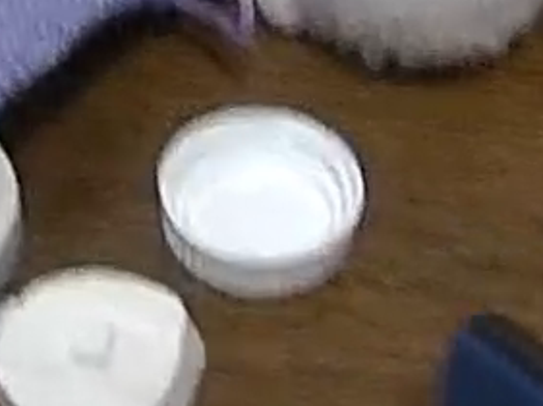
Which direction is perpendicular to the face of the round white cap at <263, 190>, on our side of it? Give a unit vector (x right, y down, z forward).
[0.07, -0.65, -0.76]
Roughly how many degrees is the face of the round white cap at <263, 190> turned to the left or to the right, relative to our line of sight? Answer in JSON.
{"direction": "right", "degrees": 5}
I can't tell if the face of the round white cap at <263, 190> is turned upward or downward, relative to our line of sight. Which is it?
Up
